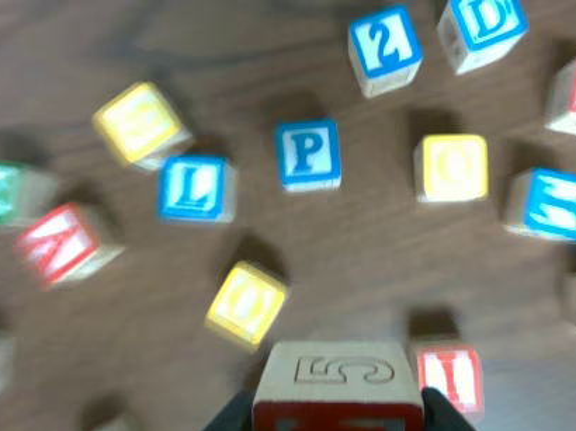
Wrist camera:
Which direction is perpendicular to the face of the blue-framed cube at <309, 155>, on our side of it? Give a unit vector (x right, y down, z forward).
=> (-0.12, -0.05, -0.99)
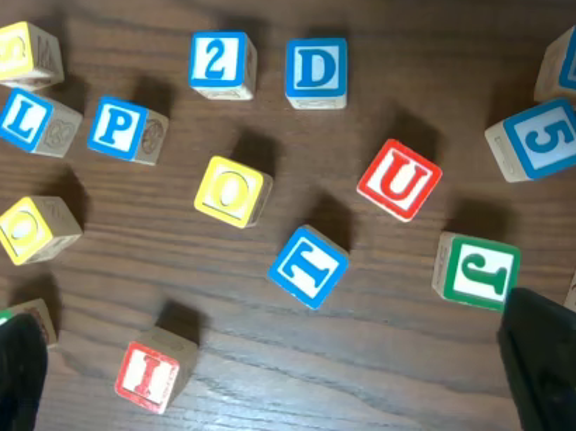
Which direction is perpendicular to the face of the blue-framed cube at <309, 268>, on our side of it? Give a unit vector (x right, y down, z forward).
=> (-0.14, 0.02, -0.99)
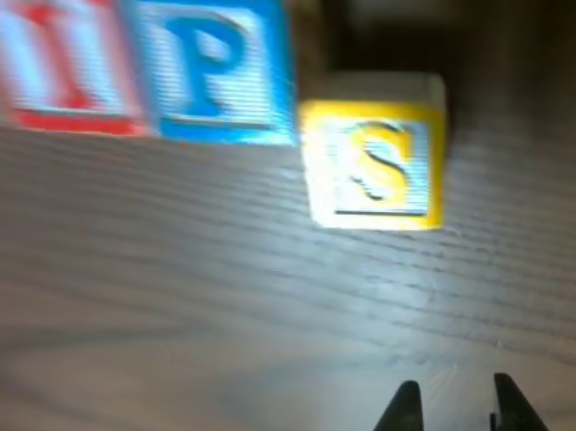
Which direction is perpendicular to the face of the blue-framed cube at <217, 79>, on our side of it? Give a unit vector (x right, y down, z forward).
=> (-0.27, 0.45, -0.85)
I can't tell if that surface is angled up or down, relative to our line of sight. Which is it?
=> down
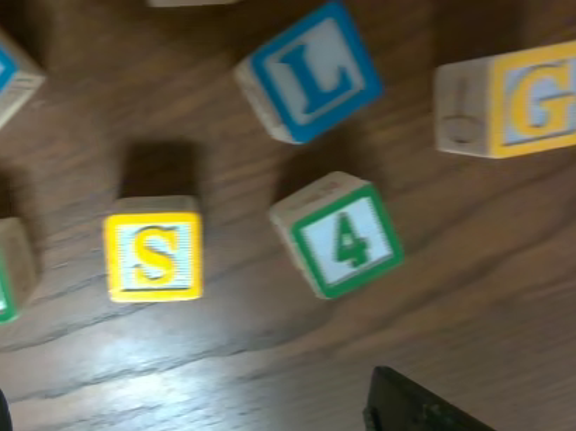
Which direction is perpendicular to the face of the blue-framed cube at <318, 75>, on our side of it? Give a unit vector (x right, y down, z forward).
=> (0.22, 0.21, -0.95)
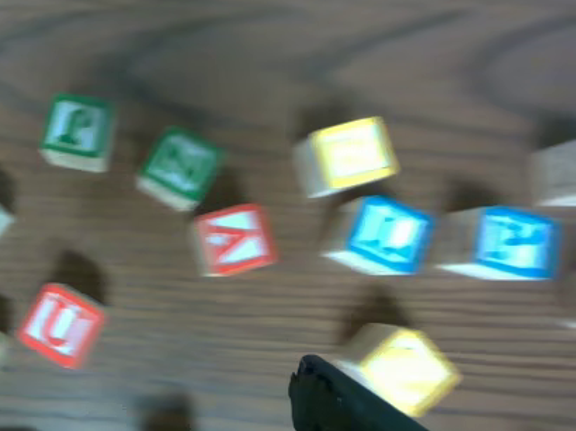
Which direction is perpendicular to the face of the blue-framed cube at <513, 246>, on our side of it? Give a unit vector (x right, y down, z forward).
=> (0.29, -0.15, -0.95)
